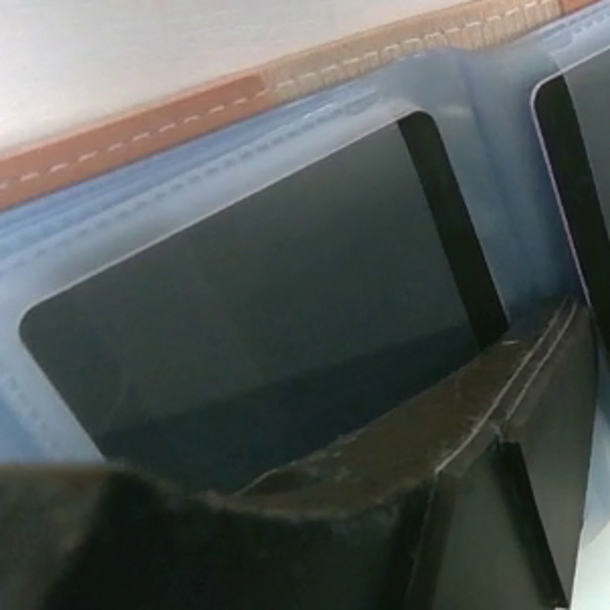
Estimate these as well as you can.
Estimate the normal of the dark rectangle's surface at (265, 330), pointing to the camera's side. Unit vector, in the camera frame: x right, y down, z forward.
x=0.25, y=0.28, z=-0.93

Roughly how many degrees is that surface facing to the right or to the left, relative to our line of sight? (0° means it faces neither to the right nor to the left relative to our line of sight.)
to the right by 13 degrees

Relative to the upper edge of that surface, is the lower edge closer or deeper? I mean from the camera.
deeper

